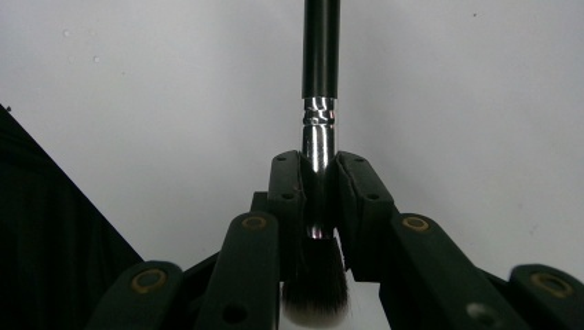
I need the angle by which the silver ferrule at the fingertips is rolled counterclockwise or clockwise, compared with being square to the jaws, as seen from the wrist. Counterclockwise by 1 deg
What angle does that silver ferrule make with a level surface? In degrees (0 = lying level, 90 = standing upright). 8 deg
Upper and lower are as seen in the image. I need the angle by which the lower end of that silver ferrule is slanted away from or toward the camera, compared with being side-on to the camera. Away by 12 deg
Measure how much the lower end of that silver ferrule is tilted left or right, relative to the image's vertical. 0 deg
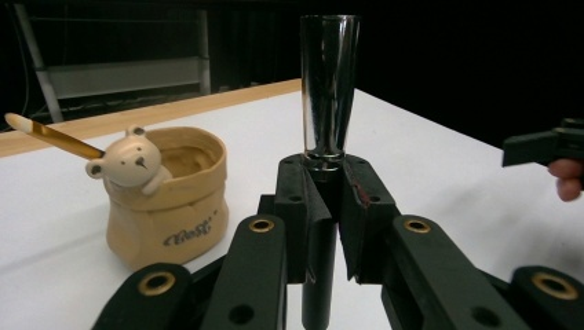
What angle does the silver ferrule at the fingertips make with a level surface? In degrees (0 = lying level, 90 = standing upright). 79 deg
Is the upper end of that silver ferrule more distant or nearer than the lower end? Nearer
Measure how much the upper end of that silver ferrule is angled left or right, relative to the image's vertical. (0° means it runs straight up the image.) Right by 1 deg
